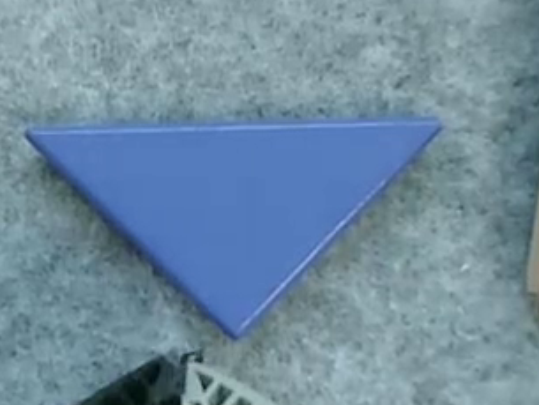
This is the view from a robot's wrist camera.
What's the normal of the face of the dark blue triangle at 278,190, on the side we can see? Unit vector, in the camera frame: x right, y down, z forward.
[0.12, -0.20, -0.97]

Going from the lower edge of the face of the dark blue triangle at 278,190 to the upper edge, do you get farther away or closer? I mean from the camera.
Farther away.

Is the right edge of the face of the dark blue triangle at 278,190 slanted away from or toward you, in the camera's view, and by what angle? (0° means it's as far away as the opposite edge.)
8° away from me.

